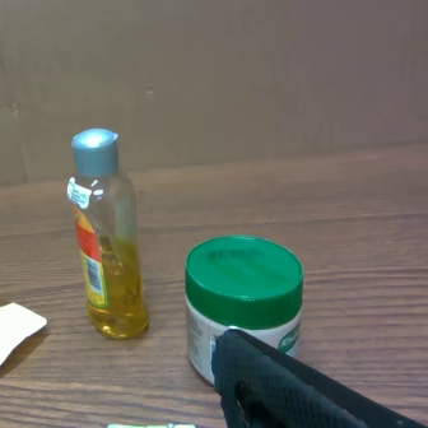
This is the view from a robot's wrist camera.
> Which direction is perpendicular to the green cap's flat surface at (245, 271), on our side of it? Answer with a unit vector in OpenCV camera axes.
(0.01, -0.84, -0.55)
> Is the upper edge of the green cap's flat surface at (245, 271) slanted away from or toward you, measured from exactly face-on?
Away.
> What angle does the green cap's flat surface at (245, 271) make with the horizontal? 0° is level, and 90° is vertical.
3°.
